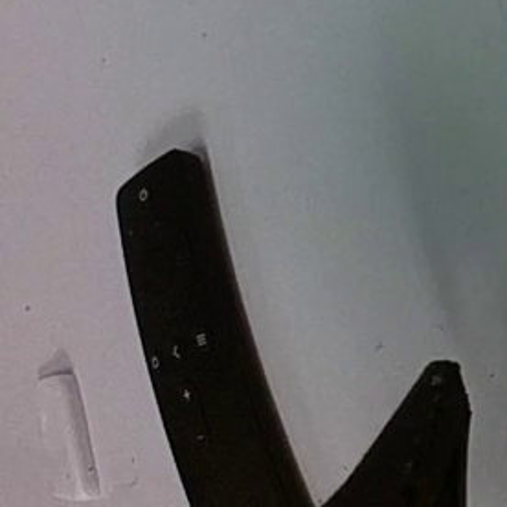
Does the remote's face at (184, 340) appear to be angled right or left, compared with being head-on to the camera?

Left.

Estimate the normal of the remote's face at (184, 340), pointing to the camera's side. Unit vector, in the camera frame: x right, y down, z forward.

(-0.70, -0.06, -0.71)

